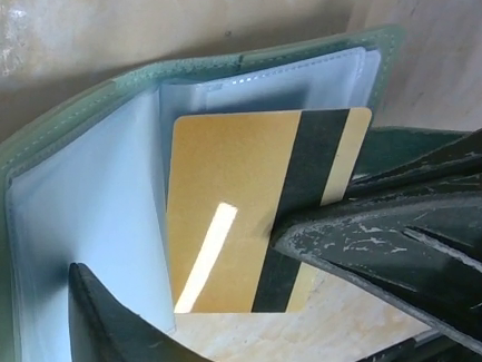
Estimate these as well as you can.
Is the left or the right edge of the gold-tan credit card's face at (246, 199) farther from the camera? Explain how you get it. Normal (right, down, forward): [0.24, 0.51, -0.83]
Result: the right edge
